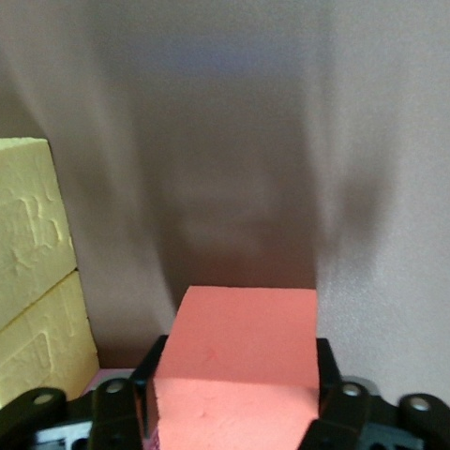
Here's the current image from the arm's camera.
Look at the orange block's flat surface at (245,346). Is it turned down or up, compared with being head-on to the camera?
up
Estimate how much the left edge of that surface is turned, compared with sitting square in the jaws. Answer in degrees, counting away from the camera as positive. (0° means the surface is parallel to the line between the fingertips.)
-1
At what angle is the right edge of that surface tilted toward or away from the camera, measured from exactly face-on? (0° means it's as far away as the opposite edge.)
2 deg toward the camera
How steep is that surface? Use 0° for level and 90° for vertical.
87 deg
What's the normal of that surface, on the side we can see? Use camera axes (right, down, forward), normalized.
(-0.04, -0.91, -0.40)
